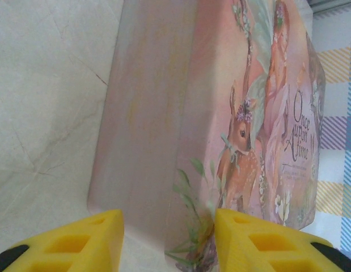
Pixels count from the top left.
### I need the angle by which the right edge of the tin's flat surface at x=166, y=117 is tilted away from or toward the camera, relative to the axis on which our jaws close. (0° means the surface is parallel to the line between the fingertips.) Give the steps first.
Normal (right, down, forward): (-0.64, -0.19, -0.75)
Line between the fingertips: (1.00, -0.01, 0.04)
Result: Toward the camera by 42 deg.

